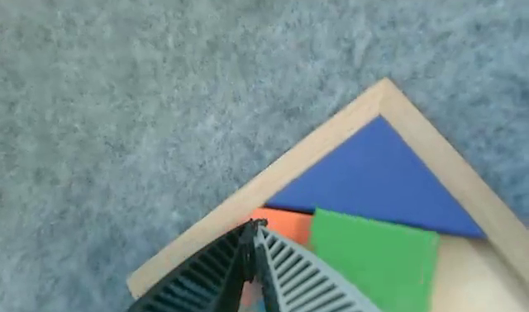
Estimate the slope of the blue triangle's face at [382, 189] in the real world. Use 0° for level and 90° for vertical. 3 deg
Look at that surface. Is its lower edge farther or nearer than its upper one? nearer
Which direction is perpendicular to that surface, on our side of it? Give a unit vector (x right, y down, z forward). [-0.32, -0.26, -0.91]
